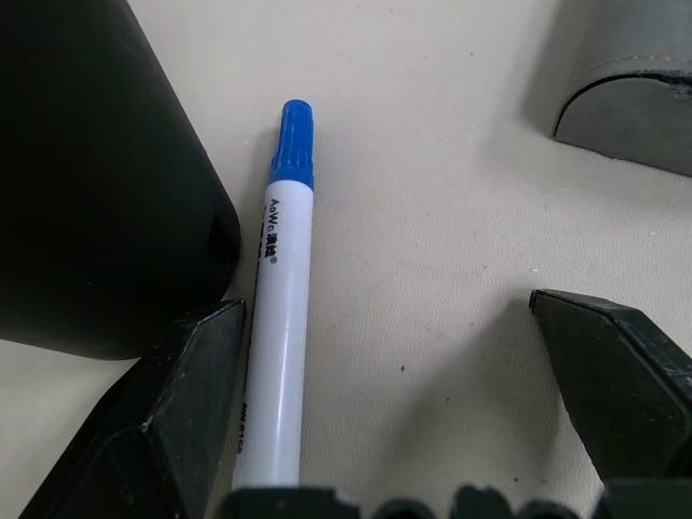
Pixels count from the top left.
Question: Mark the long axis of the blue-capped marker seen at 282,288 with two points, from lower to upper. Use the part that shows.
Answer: 266,488 and 298,100

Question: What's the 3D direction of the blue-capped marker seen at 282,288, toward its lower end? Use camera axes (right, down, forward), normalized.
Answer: [-0.02, 0.92, -0.39]

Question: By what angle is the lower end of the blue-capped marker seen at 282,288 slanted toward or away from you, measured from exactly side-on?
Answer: toward me by 23 degrees

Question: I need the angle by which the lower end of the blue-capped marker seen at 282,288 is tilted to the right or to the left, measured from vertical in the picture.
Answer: to the left by 5 degrees

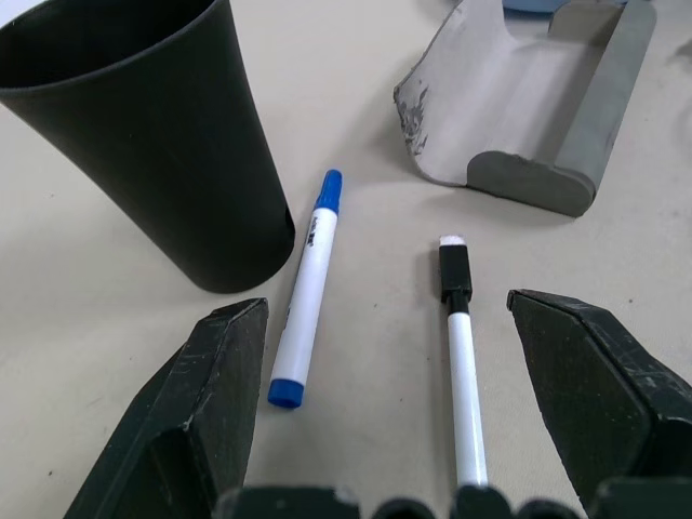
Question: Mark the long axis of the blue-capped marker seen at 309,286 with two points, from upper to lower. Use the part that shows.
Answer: 334,169 and 283,407

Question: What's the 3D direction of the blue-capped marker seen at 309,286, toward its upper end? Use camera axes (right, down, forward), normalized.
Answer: [0.12, -0.77, 0.62]

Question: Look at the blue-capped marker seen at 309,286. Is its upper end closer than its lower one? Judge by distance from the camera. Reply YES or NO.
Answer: NO

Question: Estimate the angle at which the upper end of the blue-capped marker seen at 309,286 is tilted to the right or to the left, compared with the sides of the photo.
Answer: to the right by 12 degrees

